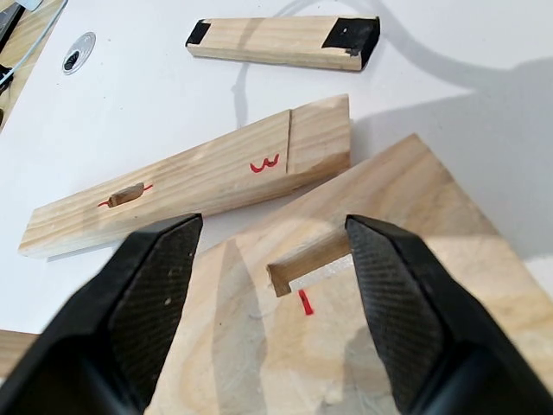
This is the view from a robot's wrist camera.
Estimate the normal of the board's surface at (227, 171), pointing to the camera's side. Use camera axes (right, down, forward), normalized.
[-0.37, -0.35, -0.86]

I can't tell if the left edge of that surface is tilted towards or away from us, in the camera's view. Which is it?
away

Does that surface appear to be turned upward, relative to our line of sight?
yes

